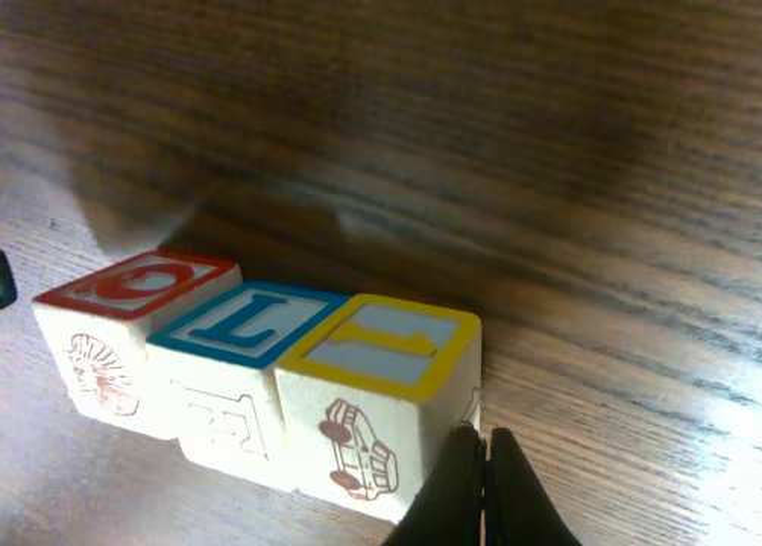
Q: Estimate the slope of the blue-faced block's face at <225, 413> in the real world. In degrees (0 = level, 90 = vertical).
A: 2°.
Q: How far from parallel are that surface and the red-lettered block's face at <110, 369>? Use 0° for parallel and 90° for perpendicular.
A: 1°.
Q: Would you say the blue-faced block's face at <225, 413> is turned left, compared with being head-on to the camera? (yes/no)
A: Yes.
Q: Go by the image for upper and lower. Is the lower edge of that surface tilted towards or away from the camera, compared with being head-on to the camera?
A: Away.
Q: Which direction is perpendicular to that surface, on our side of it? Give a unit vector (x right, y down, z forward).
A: (-0.46, 0.40, -0.80)
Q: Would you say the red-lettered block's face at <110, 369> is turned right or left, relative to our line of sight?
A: Left.
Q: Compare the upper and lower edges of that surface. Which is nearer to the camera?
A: Upper.
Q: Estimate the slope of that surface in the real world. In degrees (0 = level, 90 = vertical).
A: 1°.
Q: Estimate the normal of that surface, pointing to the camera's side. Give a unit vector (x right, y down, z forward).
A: (-0.47, 0.39, -0.79)
